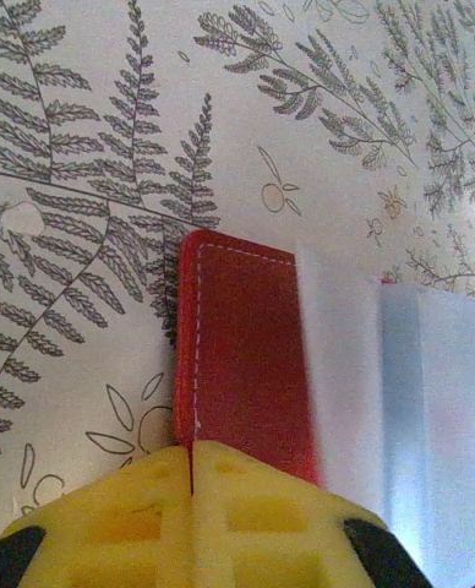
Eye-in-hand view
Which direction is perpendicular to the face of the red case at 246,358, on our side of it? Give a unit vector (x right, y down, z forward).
x=0.67, y=-0.12, z=-0.73
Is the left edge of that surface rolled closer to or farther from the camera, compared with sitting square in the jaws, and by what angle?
37 degrees closer
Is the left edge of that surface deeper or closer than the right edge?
closer
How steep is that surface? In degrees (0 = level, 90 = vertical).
3 degrees
